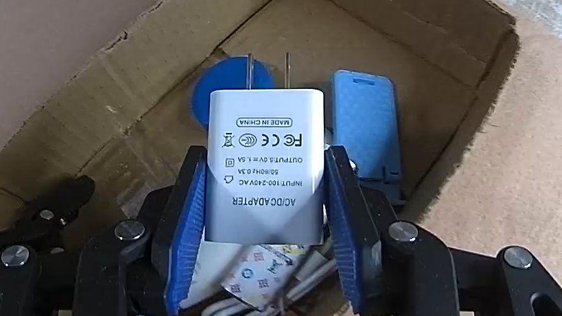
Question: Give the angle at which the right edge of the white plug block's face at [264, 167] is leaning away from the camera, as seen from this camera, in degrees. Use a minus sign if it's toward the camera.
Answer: -6

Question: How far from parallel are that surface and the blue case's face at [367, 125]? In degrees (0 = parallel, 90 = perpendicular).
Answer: 21 degrees

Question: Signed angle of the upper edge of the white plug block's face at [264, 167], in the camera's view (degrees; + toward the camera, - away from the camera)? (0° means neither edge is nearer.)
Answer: -8

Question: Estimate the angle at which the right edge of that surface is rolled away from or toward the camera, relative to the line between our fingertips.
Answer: 6 degrees toward the camera

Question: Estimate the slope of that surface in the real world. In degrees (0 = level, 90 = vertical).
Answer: 11 degrees

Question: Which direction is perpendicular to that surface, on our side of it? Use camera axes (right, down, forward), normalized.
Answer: (-0.06, -0.16, -0.99)

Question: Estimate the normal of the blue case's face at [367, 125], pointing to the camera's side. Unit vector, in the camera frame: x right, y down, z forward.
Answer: (0.25, -0.33, -0.91)

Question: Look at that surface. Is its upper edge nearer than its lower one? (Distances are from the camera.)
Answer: No

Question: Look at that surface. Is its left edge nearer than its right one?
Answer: Yes

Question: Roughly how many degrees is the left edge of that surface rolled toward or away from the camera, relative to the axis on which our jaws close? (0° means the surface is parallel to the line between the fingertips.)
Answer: 12 degrees toward the camera

